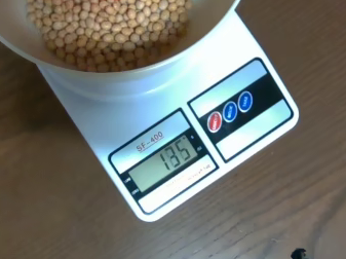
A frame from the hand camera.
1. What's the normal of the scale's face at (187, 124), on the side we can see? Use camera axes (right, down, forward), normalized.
x=0.15, y=-0.08, z=-0.98
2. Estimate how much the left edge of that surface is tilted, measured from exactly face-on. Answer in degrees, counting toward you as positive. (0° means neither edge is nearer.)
11
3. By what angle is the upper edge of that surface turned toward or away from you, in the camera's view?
5° away from me
